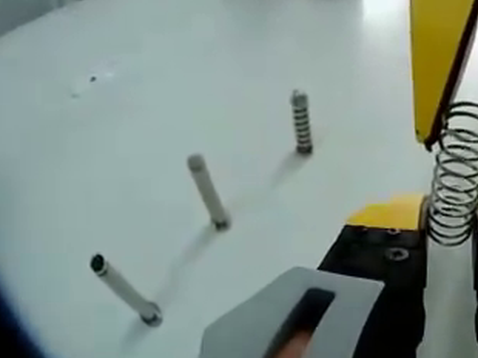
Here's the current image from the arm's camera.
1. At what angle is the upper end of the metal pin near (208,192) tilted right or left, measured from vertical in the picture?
Left by 24°.
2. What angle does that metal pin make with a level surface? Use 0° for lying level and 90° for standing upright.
90°.
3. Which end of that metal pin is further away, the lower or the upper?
Lower.
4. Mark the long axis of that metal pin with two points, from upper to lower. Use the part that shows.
(193,155) and (225,229)
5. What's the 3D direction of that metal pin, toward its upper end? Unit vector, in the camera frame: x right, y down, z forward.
(-0.22, -0.70, -0.68)
